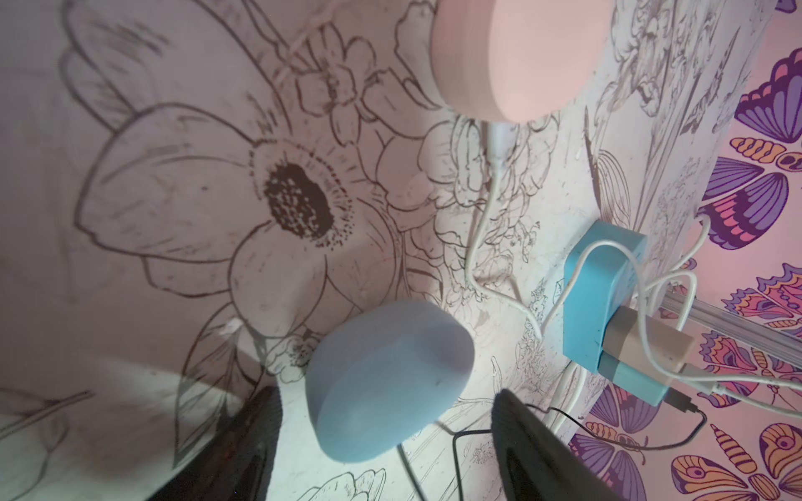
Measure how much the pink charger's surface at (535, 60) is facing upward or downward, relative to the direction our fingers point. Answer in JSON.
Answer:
{"direction": "none", "degrees": 0}
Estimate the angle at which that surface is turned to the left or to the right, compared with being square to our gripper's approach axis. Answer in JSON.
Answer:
{"direction": "right", "degrees": 33}
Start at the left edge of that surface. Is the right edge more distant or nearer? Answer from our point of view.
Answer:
more distant
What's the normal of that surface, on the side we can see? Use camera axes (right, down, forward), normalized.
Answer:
x=0.57, y=0.39, z=-0.72
